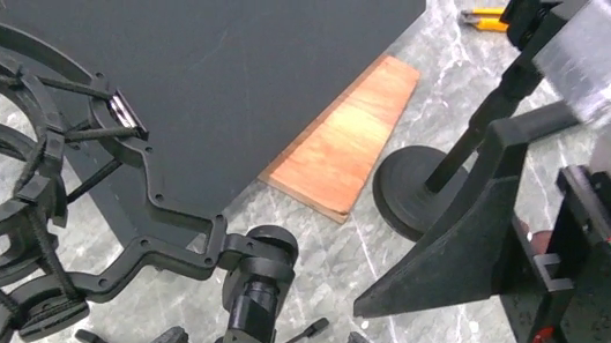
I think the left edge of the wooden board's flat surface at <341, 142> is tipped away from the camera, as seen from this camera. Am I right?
No
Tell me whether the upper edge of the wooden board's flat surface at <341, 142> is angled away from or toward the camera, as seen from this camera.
Away from the camera
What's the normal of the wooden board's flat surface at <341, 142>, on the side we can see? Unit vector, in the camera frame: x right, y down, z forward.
[0.24, -0.55, -0.80]
